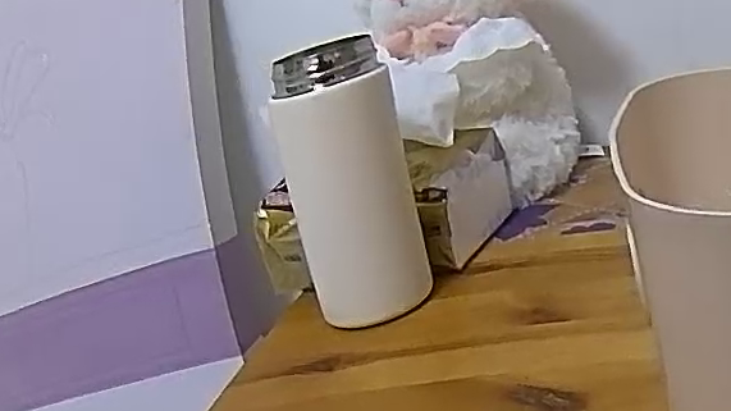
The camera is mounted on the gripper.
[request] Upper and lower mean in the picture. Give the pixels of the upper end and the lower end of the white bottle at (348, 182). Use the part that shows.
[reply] (324, 43) and (379, 322)
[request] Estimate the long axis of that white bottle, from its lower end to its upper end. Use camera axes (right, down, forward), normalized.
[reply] [-0.23, -0.93, -0.27]
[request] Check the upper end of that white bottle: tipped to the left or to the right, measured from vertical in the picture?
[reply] To the left.
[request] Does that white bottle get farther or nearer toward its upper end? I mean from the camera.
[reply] Nearer.
